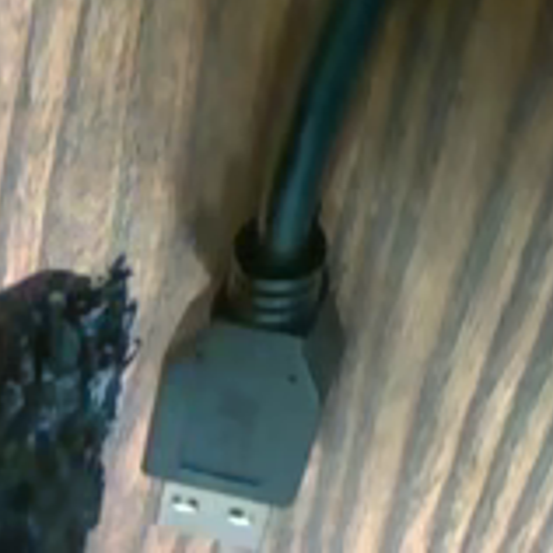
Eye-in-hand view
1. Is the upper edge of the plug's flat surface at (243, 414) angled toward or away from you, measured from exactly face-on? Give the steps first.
Normal (right, down, forward): x=-0.26, y=0.66, z=-0.70
Result: toward
